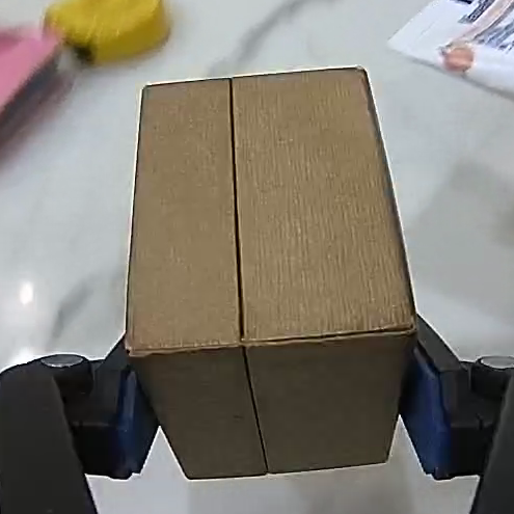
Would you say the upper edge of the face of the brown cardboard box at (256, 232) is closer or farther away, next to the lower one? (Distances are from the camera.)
farther away
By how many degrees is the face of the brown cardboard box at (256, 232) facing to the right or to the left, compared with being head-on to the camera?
8 degrees to the left
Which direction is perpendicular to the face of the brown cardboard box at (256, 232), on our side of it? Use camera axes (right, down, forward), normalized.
[-0.12, -0.51, -0.85]
